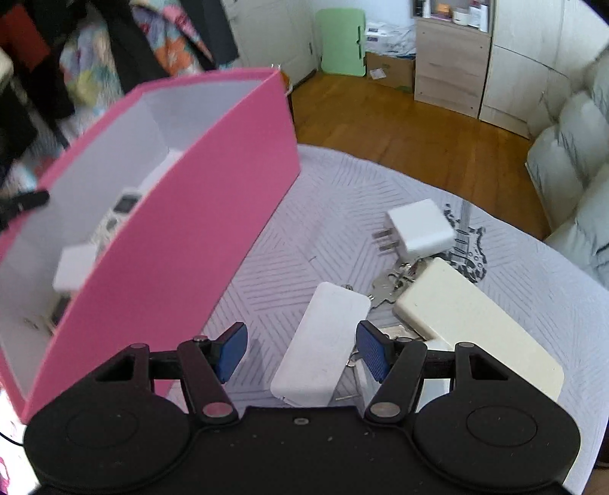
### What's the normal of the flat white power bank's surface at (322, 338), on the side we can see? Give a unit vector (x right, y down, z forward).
[-0.13, -0.51, -0.85]

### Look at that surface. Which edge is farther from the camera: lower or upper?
Upper.

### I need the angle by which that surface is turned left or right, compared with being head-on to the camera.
4° left.

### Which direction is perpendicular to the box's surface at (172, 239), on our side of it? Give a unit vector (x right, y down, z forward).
[0.88, 0.30, -0.36]

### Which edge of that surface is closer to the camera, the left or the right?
Left.

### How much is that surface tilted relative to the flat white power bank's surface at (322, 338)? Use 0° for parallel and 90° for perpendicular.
88°.

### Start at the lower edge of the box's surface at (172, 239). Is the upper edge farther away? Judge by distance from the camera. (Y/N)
N

